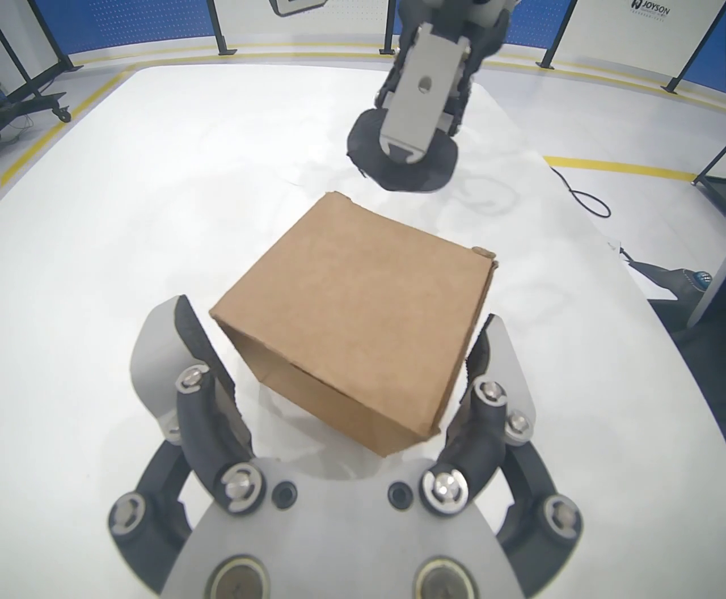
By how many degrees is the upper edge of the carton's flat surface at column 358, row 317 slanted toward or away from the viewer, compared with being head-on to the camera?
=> away by 31 degrees
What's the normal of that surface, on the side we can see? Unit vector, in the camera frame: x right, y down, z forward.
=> [0.06, -0.58, -0.82]
